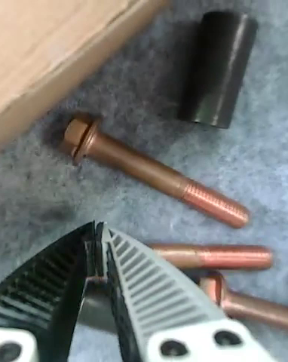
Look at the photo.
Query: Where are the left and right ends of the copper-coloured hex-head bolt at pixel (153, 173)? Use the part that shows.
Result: (66, 129) and (247, 221)
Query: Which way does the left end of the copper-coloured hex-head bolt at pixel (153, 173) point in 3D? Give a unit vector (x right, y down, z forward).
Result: x=-0.86, y=-0.43, z=-0.26
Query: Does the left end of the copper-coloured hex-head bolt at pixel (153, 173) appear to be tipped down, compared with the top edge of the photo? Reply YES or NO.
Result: NO
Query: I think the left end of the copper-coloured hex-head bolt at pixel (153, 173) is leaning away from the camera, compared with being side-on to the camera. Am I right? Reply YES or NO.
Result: NO
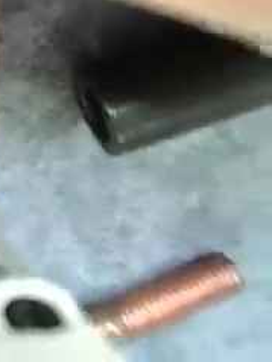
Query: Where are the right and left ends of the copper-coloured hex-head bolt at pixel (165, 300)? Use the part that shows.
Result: (235, 267) and (96, 331)
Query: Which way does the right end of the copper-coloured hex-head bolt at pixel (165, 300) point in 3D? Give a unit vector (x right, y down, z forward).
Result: x=0.85, y=-0.46, z=0.24
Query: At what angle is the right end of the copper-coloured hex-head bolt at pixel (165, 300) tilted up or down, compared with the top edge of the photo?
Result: 25° up
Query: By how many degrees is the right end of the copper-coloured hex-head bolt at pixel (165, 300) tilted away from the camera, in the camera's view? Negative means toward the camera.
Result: 12
